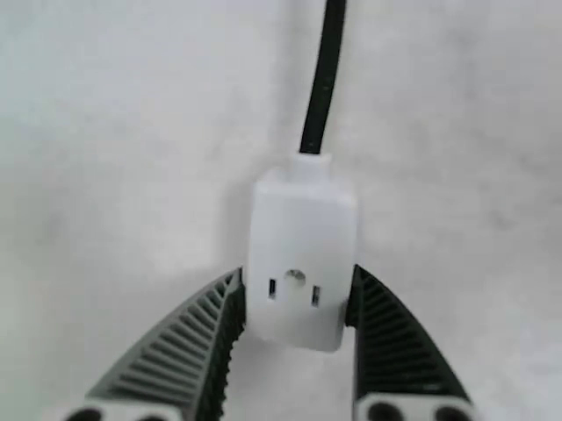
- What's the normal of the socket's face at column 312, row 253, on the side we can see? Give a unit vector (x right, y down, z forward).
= (-0.13, 0.27, -0.95)
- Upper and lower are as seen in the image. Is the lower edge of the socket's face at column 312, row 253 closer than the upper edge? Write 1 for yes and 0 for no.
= 0
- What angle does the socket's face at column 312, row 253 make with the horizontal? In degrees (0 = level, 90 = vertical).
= 11°.
